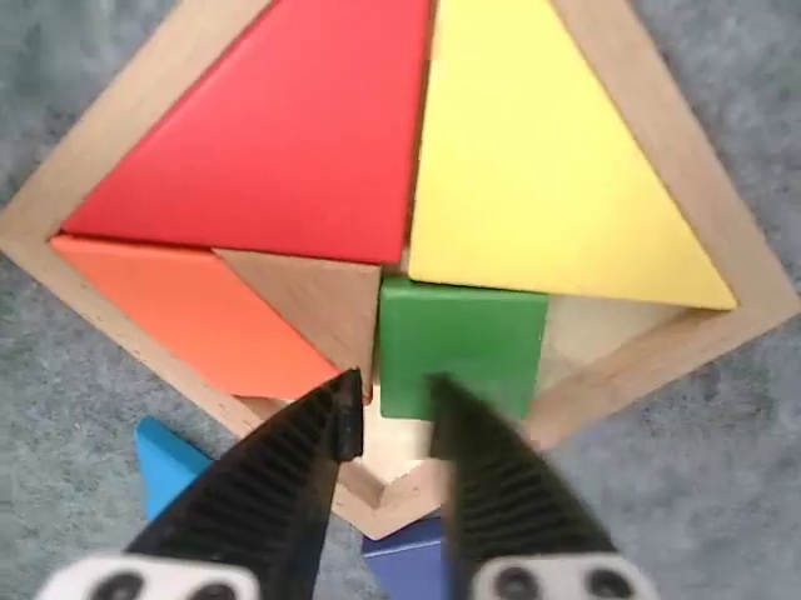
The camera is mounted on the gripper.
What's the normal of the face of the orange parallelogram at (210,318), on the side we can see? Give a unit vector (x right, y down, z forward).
(-0.05, 0.55, -0.83)
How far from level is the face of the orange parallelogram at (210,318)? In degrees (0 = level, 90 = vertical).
5 deg.
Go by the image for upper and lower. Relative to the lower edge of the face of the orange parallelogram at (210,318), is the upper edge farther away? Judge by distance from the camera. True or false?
False.
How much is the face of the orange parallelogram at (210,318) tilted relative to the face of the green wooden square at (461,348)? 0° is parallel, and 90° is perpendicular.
5 deg.
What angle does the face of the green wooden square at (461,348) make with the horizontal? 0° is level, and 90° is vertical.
3 deg.
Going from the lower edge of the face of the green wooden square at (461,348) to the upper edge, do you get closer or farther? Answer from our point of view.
Closer.
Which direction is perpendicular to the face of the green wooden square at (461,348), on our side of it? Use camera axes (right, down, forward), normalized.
(0.02, 0.50, -0.86)
